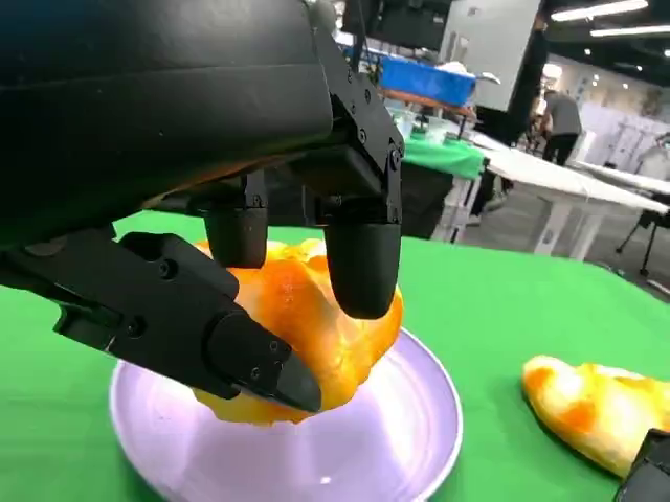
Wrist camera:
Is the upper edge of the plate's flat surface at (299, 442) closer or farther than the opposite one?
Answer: farther
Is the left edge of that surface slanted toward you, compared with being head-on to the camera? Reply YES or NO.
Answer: YES
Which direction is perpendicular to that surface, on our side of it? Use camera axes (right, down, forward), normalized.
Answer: x=0.18, y=-0.90, z=-0.39
